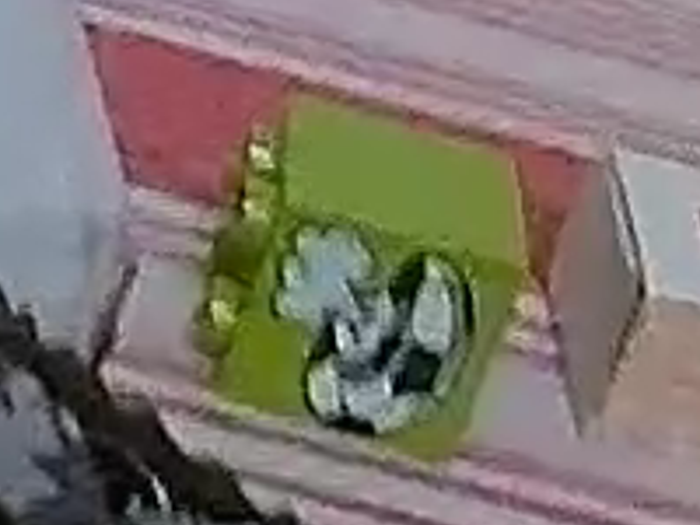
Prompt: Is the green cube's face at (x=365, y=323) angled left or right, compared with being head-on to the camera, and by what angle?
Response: 1 degree right

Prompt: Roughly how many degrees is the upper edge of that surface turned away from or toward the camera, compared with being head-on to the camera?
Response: 30 degrees toward

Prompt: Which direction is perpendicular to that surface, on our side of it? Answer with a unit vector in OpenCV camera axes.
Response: (0.01, 0.48, -0.88)

